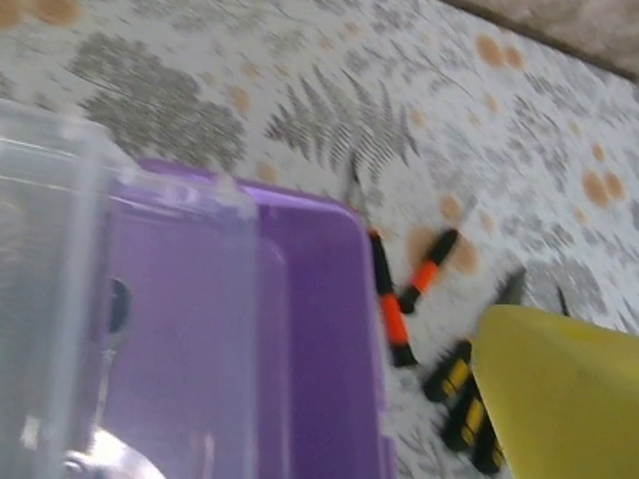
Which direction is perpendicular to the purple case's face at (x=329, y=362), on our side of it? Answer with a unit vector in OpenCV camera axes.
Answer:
(-0.76, -0.12, -0.64)
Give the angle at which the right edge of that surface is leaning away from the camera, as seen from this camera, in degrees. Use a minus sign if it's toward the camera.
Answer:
-49
